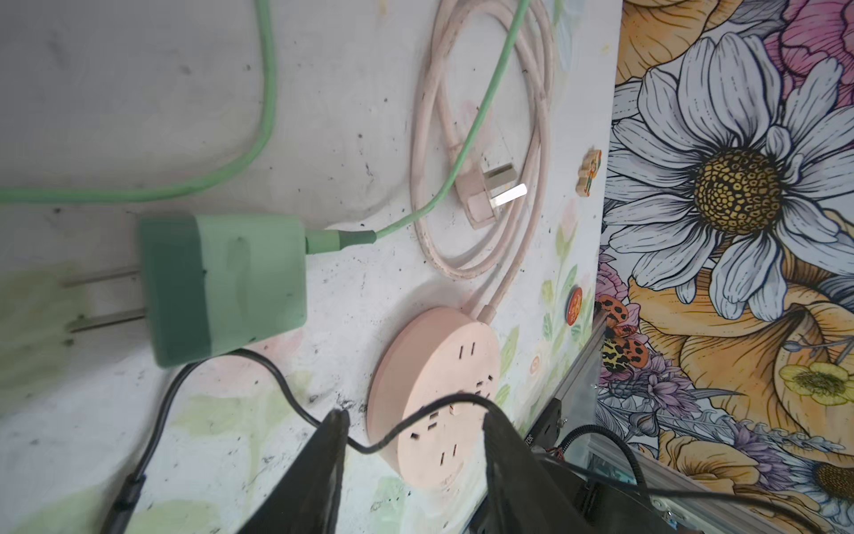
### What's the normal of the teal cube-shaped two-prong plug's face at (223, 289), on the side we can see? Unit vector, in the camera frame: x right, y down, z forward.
x=0.74, y=0.21, z=-0.64

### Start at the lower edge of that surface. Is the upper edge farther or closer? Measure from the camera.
closer

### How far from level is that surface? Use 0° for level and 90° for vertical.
3 deg

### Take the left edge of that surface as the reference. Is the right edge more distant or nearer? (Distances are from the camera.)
more distant

